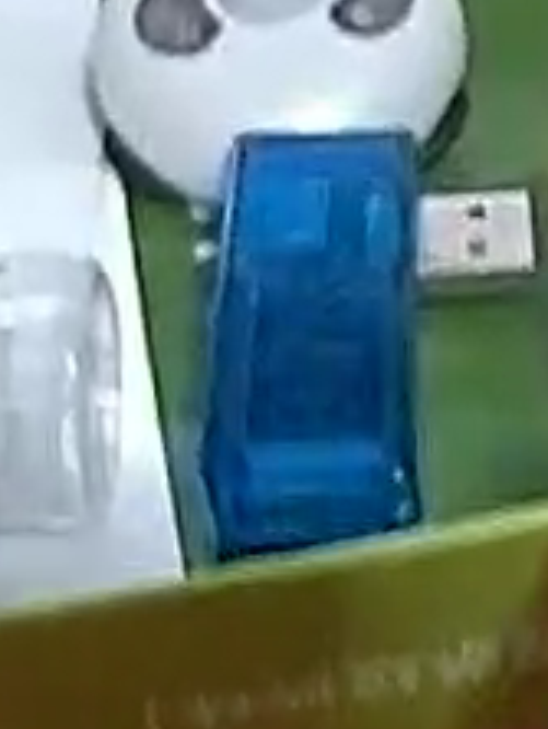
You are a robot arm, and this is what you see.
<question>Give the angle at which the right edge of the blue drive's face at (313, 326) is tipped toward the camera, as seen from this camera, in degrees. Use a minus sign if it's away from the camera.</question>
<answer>6</answer>
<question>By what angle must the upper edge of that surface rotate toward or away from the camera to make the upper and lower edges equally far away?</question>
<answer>turn it 42 degrees toward the camera</answer>
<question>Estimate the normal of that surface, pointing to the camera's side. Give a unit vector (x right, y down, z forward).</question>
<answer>(-0.09, -0.66, -0.75)</answer>
